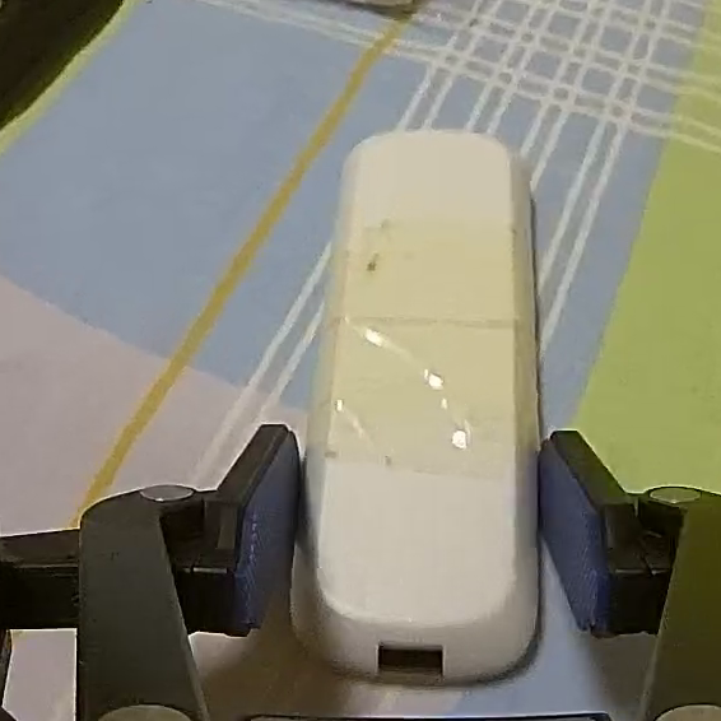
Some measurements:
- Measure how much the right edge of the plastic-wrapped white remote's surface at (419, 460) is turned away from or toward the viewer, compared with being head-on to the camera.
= 1° toward the viewer
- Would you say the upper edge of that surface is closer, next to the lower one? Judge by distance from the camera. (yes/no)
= no
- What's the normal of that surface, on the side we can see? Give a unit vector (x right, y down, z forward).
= x=-0.07, y=-0.51, z=-0.86
